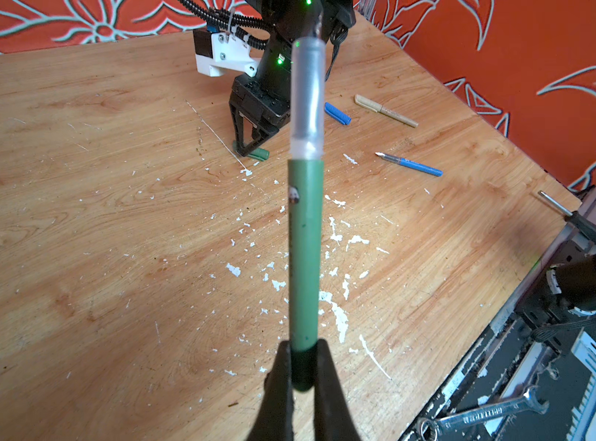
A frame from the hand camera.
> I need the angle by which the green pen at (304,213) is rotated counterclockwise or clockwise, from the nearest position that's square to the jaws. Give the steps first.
Ends: upper (306,36); lower (303,390)
Axis, lower to upper (right, down, forward): x=0.01, y=-0.99, z=-0.15
Fingers: x=0.01, y=-0.48, z=0.88
Result: 1 degree clockwise
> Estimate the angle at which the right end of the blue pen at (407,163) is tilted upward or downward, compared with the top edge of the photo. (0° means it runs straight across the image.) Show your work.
Ends: right (442,174); left (375,153)
Result: 18 degrees downward
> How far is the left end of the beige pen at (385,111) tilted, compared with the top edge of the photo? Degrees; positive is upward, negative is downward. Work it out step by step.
Ends: left (354,97); right (417,125)
Result: 24
